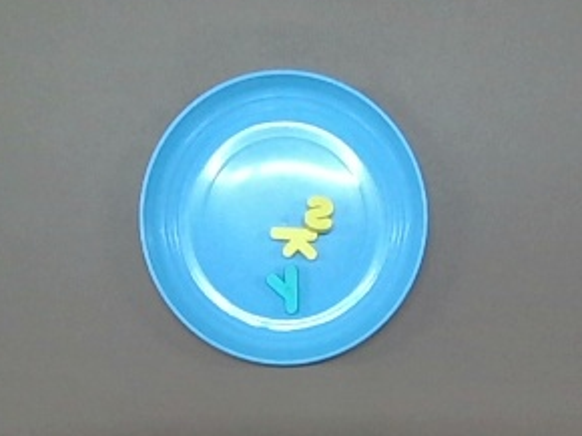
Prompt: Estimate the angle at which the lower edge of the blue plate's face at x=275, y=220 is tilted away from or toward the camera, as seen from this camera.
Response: 2° toward the camera

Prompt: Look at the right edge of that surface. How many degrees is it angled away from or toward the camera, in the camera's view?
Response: 2° toward the camera

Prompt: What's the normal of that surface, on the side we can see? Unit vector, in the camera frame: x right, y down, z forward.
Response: x=-0.01, y=-0.04, z=-1.00

